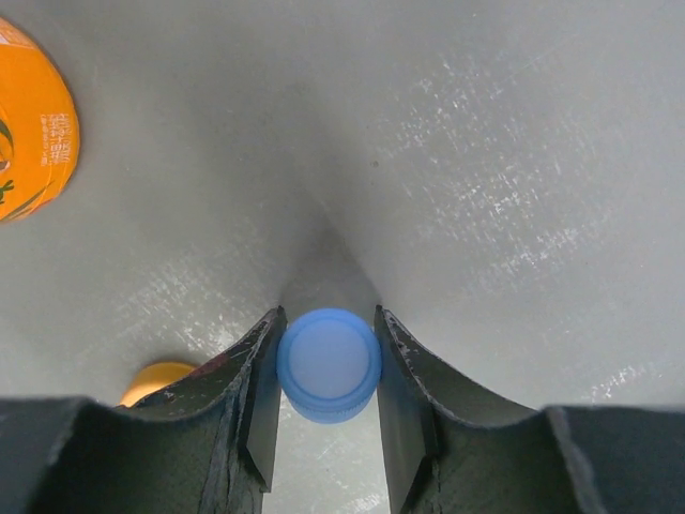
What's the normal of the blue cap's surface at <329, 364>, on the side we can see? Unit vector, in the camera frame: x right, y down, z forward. (0.02, -0.23, -0.97)
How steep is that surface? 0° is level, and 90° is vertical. 33°
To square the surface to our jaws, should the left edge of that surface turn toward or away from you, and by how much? 0°
